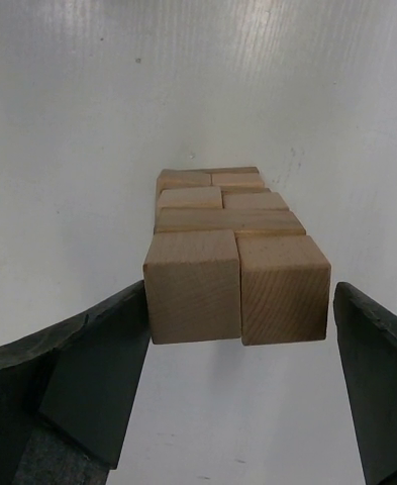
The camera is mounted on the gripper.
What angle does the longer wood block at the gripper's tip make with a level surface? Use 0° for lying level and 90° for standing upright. 8°
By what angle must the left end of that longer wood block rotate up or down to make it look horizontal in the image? turn it 2° down
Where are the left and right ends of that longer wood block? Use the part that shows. (156, 219) and (305, 223)
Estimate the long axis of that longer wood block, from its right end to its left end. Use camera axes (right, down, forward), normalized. (-0.99, -0.03, 0.16)
